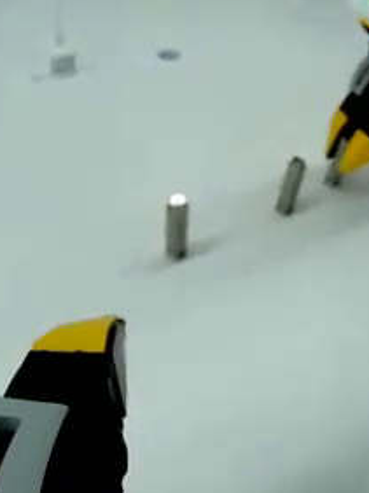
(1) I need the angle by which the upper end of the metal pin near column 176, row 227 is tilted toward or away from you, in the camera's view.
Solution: Toward me by 48 deg.
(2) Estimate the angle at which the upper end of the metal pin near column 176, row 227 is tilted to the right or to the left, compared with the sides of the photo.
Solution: To the right by 2 deg.
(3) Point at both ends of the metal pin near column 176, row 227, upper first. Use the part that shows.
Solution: column 178, row 194 and column 175, row 259
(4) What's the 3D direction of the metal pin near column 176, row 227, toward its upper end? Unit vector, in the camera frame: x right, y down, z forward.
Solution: (0.05, -0.64, -0.77)
